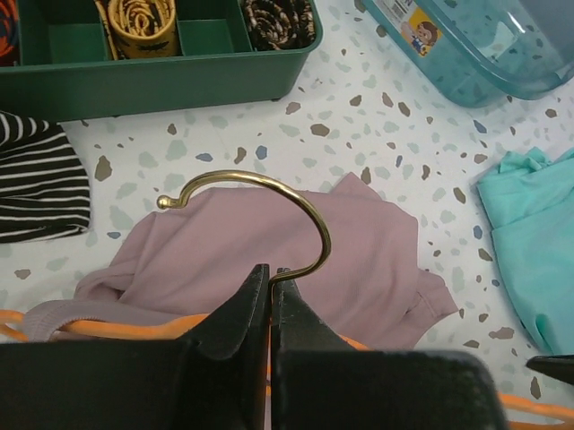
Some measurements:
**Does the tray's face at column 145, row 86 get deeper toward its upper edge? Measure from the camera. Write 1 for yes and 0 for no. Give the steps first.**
Normal (right, down, forward): (0.23, 0.96, -0.13)
Result: 0

